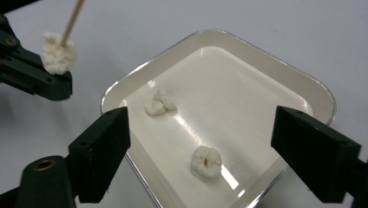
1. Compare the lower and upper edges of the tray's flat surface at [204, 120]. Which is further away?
The upper edge
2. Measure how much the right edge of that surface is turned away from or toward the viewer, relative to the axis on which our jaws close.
Toward the viewer by 9 degrees
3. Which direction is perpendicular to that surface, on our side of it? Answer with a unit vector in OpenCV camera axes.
x=-0.15, y=-0.57, z=-0.81
